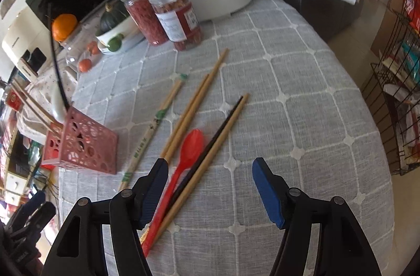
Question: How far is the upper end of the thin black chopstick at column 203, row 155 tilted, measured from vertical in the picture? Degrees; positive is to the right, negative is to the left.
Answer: 34

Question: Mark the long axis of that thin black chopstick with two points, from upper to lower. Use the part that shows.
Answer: column 242, row 96 and column 162, row 213

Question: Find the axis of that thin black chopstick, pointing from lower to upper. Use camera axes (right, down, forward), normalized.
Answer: [0.55, -0.82, 0.16]

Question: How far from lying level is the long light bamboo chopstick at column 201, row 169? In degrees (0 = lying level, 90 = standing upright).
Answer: 2°

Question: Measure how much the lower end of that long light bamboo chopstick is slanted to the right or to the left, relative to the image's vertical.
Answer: 33° left

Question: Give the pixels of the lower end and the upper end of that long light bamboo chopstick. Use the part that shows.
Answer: column 151, row 242 and column 248, row 93

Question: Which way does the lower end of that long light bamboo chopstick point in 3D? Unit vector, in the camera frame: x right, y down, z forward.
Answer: [-0.54, 0.83, -0.15]

